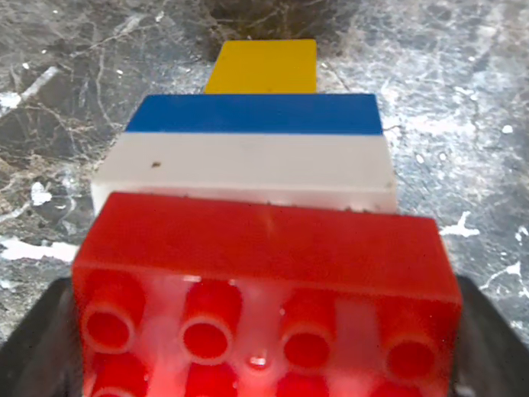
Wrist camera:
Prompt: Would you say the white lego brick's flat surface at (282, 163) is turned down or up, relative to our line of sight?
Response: Up

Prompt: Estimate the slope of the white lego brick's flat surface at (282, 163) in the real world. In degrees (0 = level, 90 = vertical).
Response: 88 degrees

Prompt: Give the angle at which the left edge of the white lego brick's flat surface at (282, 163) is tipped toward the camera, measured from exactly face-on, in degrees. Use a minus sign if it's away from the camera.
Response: 5

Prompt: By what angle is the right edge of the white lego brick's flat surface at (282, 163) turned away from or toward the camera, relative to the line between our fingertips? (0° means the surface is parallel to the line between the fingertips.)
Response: 2 degrees away

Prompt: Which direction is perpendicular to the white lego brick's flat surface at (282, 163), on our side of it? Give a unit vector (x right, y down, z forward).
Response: x=0.03, y=-0.78, z=-0.62

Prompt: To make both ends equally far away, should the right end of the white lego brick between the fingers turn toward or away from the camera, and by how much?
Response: Turn it 3 degrees away from the camera

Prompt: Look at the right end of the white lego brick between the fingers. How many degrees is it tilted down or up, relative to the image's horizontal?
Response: 2 degrees down

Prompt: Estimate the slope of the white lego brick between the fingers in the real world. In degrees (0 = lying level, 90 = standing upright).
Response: 3 degrees

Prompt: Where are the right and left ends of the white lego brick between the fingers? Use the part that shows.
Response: (396, 174) and (93, 162)

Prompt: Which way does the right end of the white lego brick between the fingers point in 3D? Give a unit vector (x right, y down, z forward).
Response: x=1.00, y=0.04, z=-0.01

